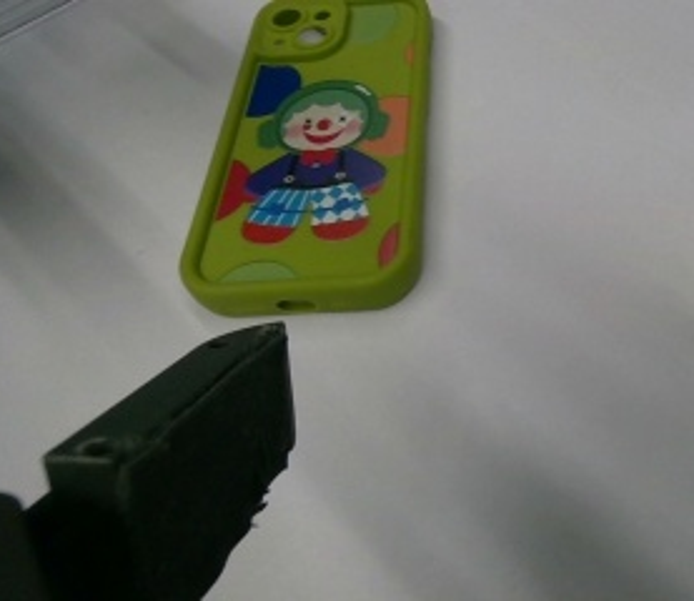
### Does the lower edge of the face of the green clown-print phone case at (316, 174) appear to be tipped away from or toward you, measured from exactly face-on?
toward me

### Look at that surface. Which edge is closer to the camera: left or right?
the right edge

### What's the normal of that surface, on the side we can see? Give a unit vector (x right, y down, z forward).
(-0.31, -0.48, -0.82)

